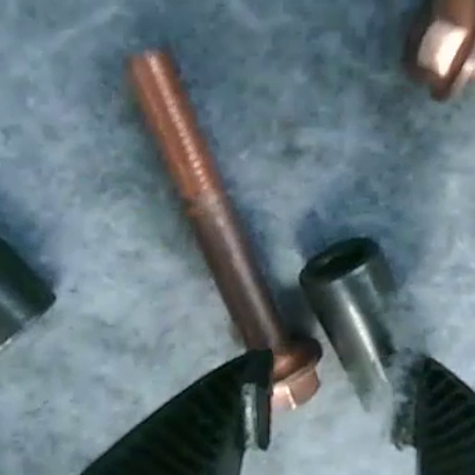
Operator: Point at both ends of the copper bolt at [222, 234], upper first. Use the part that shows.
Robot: [136, 55] and [302, 403]
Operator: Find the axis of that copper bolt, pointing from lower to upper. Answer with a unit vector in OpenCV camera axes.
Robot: [-0.41, -0.89, -0.18]
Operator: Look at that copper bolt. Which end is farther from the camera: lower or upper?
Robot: lower
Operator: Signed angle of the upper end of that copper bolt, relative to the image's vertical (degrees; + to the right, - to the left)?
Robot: -26
